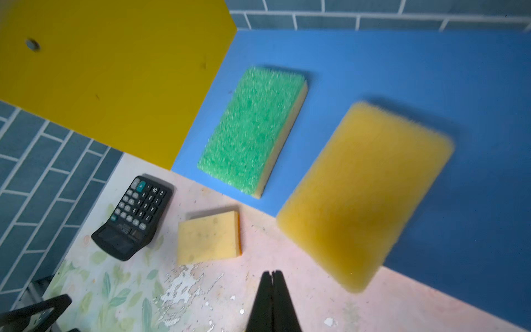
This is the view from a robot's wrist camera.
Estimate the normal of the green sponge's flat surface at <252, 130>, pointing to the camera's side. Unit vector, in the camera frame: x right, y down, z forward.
x=-0.34, y=-0.32, z=-0.88
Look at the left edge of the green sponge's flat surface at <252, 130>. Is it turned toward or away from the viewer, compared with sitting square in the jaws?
away
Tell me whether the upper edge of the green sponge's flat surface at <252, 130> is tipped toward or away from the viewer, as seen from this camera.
away
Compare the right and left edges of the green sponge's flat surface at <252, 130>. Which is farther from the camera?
left
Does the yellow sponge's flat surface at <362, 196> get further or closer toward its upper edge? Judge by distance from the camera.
further
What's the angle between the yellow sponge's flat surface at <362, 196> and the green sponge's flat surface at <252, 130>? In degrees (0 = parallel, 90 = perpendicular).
2 degrees
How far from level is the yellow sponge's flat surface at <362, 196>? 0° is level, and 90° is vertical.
2 degrees
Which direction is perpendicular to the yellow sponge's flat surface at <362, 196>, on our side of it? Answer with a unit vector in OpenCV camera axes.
x=-0.36, y=-0.32, z=-0.88
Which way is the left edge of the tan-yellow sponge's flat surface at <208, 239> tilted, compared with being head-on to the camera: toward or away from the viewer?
away
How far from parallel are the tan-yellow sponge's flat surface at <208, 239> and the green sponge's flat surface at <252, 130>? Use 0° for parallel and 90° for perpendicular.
0 degrees
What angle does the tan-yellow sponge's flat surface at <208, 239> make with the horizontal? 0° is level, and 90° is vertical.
0 degrees
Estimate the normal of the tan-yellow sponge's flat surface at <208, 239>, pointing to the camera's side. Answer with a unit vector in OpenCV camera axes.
x=-0.33, y=-0.33, z=-0.88
